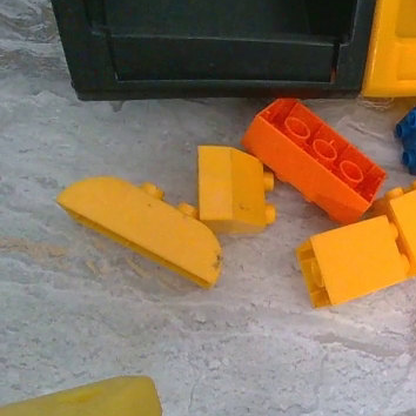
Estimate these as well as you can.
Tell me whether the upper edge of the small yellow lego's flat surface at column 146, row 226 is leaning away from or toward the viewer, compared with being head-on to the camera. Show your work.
Normal (right, down, forward): (0.03, -0.24, -0.97)
Result: Away from the viewer
